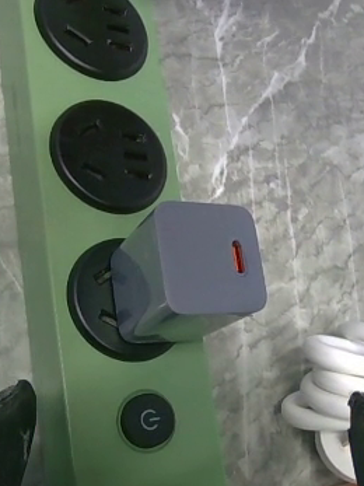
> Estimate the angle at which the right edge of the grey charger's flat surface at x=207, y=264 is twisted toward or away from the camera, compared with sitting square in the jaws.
Away from the camera by 27 degrees.
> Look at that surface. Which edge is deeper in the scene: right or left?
The right edge.
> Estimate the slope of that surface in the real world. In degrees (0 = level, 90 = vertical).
4 degrees.
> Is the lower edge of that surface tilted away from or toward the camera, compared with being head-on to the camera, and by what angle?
Toward the camera by 21 degrees.
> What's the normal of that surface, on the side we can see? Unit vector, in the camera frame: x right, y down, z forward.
[0.40, -0.35, -0.85]
